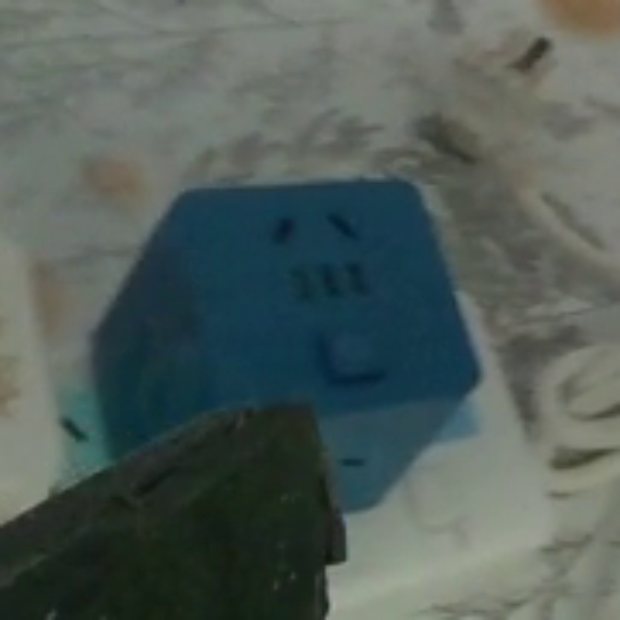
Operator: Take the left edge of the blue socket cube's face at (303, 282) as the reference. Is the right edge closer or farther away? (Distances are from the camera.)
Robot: farther away
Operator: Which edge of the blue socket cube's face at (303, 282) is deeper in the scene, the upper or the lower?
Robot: upper
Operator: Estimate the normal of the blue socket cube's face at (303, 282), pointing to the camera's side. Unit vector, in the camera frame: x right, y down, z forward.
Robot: x=0.33, y=-0.49, z=-0.80
